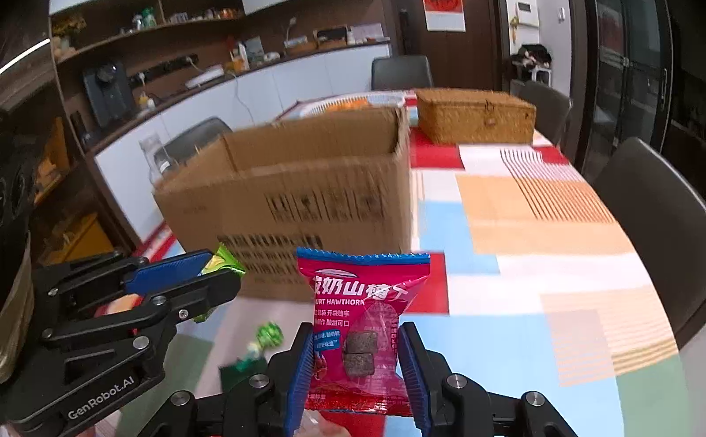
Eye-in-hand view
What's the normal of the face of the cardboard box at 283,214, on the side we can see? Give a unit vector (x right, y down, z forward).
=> [-0.19, 0.61, -0.77]
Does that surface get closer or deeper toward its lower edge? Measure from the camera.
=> Deeper.
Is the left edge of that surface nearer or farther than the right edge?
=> Farther.
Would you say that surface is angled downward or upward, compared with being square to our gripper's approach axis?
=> Down.
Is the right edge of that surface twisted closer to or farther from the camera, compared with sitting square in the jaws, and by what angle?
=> Closer by 10 deg.
